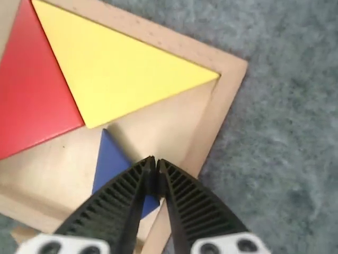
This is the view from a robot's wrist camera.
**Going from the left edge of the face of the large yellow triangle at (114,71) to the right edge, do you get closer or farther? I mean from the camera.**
Closer

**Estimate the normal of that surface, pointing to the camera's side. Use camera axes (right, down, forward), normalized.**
x=-0.09, y=0.12, z=-0.99

